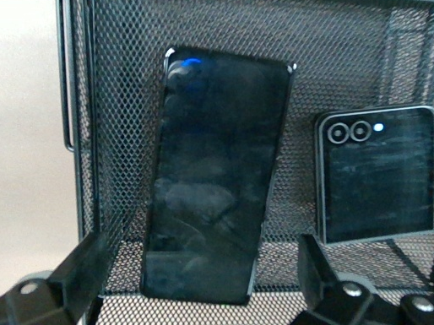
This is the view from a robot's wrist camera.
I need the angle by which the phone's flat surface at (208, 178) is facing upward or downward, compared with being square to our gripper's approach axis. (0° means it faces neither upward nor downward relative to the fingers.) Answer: Downward by 5 degrees.
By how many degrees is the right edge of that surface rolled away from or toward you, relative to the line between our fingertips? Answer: Away from me by 2 degrees.
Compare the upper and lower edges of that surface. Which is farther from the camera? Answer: The lower edge.
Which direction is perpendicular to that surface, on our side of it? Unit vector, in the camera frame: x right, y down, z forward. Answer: x=0.01, y=0.32, z=-0.95
